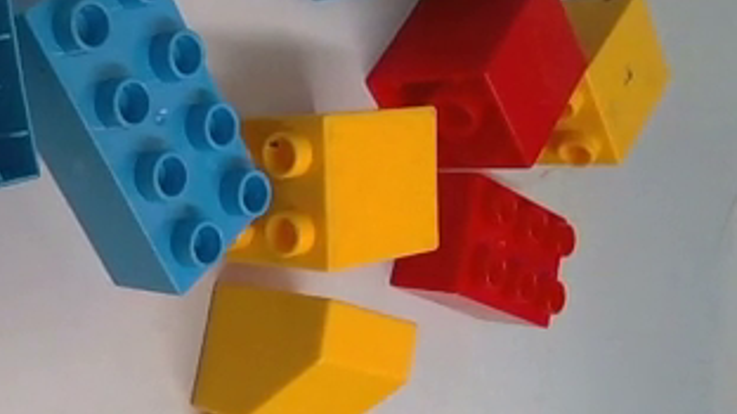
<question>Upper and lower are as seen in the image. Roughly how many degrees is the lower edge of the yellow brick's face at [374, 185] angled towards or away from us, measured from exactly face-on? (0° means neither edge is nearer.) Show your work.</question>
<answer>Normal (right, down, forward): [0.81, 0.03, -0.58]
Result: 2° away</answer>
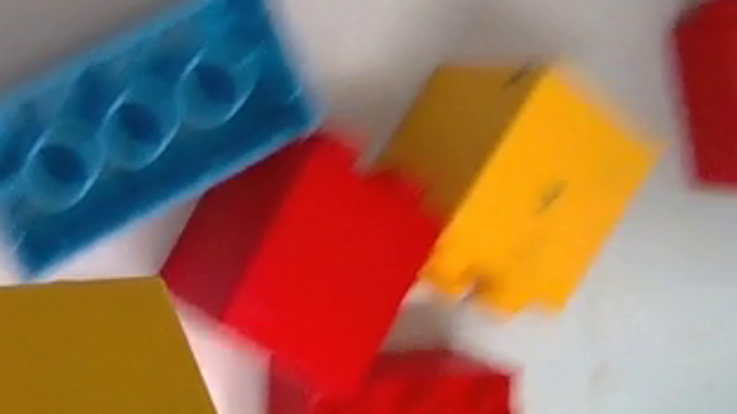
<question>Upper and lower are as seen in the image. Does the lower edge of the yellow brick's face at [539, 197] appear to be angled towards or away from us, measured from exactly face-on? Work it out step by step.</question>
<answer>Normal (right, down, forward): [0.55, 0.14, -0.83]
Result: away</answer>
